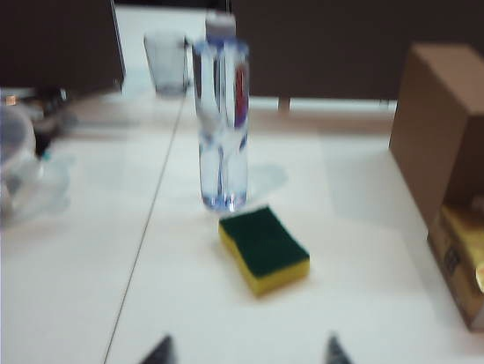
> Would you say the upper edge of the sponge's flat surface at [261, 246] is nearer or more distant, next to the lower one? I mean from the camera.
More distant
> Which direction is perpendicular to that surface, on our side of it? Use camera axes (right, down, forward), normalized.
(0.01, -0.82, -0.58)
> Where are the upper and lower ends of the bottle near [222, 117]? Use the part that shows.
[219, 14] and [224, 211]
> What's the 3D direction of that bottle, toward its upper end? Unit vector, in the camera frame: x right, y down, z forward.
(0.01, -0.82, -0.57)
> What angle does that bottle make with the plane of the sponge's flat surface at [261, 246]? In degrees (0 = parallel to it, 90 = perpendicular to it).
89 degrees
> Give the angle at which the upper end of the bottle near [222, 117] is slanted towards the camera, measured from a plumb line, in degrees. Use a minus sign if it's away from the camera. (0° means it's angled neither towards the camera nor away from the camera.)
-1
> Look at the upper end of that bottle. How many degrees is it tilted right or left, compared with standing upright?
0 degrees
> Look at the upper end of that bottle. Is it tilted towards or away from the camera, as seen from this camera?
Towards the camera
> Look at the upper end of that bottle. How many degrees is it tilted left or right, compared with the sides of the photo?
Left by 2 degrees
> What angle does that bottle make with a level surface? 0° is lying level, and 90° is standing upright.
89 degrees
